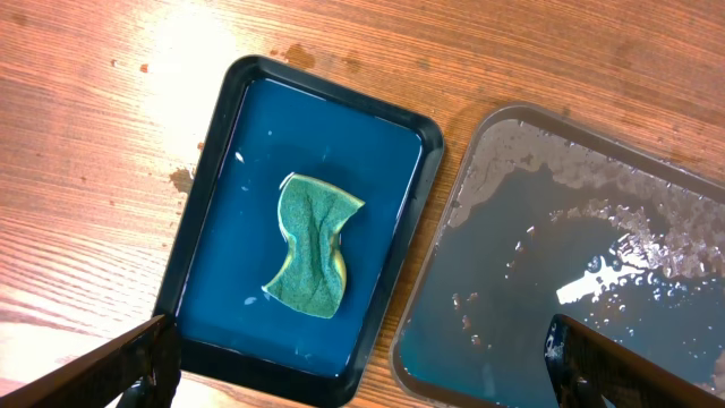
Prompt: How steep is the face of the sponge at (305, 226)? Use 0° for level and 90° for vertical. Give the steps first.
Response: Normal (right, down, forward): (0.12, 0.09, -0.99)
Up: (0.07, 0.09, -0.99)
Result: 2°

